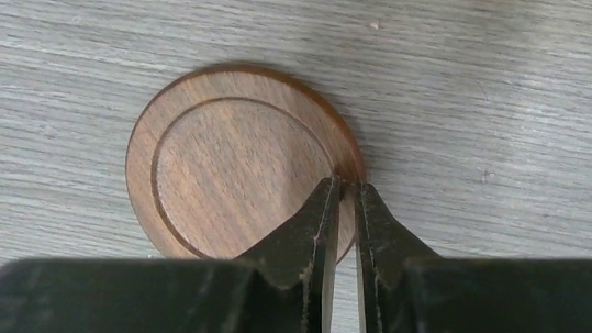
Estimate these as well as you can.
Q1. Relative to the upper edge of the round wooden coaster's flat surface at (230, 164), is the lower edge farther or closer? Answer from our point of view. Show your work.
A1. Normal (right, down, forward): [-0.19, 0.37, -0.91]
Result: farther

